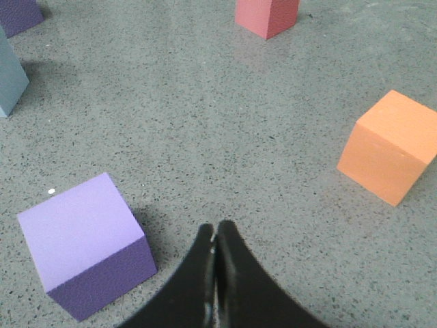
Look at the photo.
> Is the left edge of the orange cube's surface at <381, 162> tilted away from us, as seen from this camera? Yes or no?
Yes.
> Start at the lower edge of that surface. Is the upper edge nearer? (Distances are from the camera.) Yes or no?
Yes.
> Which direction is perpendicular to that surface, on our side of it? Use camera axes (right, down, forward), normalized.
[-0.73, 0.53, -0.43]
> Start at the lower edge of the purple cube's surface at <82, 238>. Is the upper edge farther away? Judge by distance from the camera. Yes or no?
Yes.
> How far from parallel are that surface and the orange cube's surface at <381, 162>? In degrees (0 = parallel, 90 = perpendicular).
89°.
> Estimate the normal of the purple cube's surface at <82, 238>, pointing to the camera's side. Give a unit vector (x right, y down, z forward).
[0.03, -0.61, -0.79]
